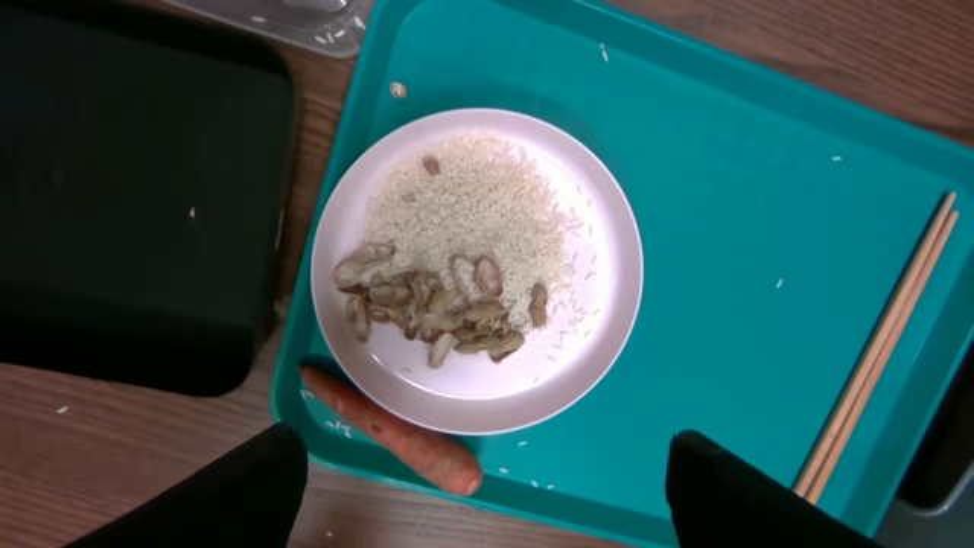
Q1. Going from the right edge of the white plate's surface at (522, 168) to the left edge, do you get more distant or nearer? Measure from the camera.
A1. nearer

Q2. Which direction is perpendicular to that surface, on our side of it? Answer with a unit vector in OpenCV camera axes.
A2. [0.07, 0.21, -0.98]

